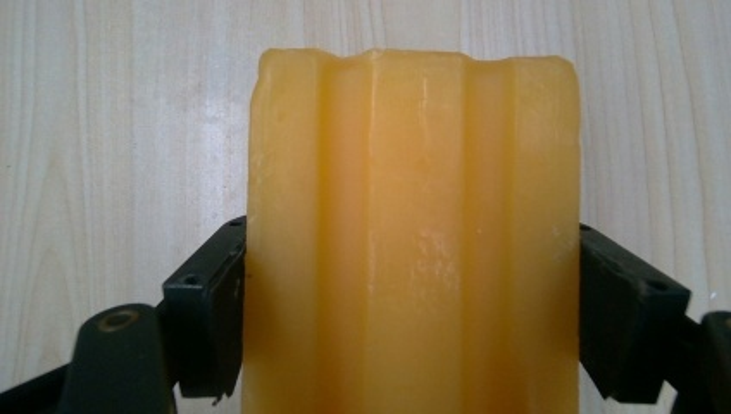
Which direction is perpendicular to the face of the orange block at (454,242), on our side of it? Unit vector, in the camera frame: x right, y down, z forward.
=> [0.09, -0.03, -1.00]
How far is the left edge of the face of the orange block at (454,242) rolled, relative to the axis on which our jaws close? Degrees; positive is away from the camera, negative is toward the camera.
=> -5
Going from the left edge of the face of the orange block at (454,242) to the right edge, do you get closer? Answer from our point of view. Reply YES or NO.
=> NO
